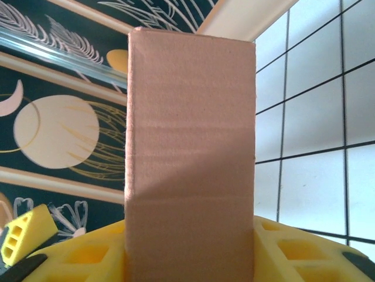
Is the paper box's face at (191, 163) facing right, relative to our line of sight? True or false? True.
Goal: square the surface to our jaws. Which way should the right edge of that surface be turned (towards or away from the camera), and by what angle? Turn it towards the camera by 11°.
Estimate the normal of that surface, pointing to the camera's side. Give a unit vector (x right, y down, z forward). x=0.17, y=-0.02, z=-0.98
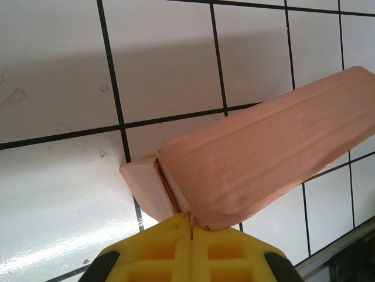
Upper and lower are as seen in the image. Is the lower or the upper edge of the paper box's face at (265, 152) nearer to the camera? Lower.
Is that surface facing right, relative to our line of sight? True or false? True.
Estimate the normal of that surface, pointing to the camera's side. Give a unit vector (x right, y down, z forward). x=0.21, y=-0.50, z=-0.84
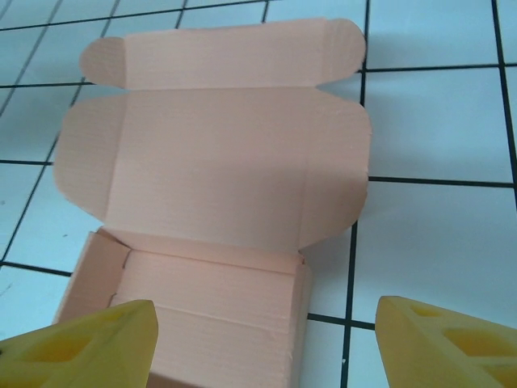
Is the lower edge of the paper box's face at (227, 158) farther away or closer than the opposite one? Closer.
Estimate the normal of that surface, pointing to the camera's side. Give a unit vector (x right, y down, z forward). x=-0.30, y=-0.12, z=-0.95
